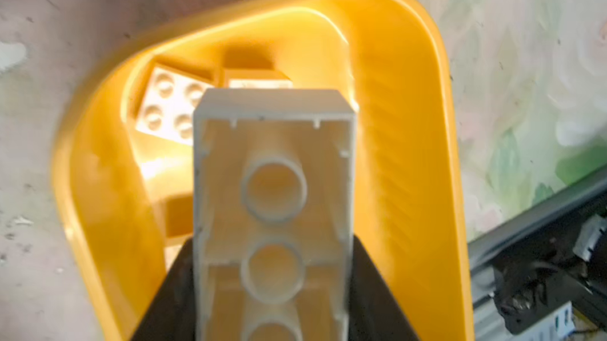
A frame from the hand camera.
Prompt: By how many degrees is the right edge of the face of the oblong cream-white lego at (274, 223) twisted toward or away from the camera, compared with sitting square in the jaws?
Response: 2 degrees away.

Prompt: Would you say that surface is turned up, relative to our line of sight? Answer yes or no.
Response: No.

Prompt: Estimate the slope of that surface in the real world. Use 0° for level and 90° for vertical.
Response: 15 degrees.

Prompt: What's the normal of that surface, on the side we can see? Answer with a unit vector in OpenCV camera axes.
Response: [0.13, 0.39, -0.91]

